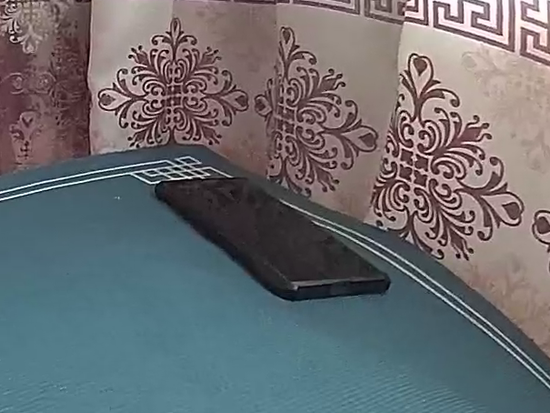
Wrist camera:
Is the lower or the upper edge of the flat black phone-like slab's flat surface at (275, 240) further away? Upper
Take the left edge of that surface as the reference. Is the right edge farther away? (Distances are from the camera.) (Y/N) Y
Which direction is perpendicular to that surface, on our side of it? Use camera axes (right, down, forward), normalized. [0.15, -0.93, -0.32]
